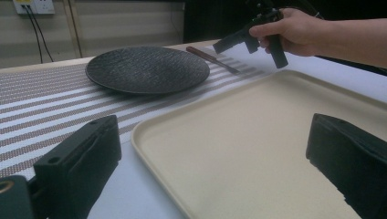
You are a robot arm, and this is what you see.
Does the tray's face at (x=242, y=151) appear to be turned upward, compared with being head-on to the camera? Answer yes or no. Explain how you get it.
Normal (right, down, forward): [0.09, -0.83, -0.55]
Result: yes
